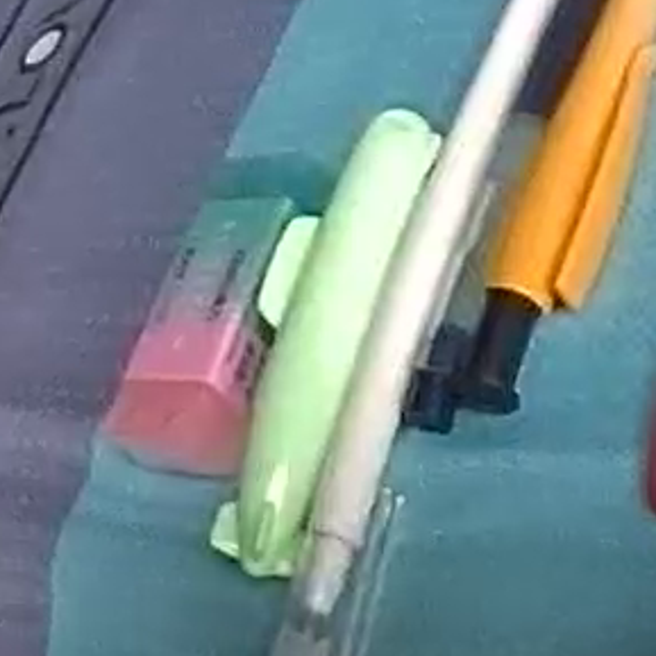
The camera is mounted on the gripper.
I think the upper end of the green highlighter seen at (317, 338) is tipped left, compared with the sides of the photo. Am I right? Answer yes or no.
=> No.
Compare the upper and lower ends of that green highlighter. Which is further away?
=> The upper end.
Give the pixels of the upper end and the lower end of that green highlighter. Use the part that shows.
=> (404, 105) and (247, 577)
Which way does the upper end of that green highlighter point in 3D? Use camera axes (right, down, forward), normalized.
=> [0.34, -0.88, 0.34]
